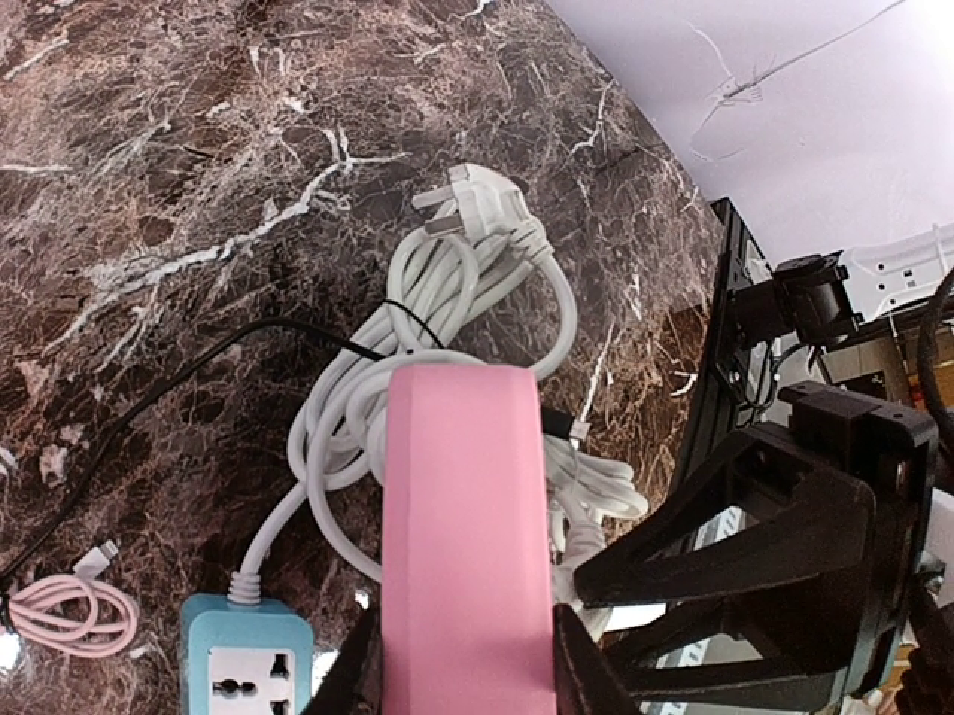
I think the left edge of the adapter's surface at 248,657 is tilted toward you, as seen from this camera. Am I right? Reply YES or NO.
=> YES
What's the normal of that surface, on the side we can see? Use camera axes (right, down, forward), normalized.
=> x=0.60, y=-0.24, z=-0.77
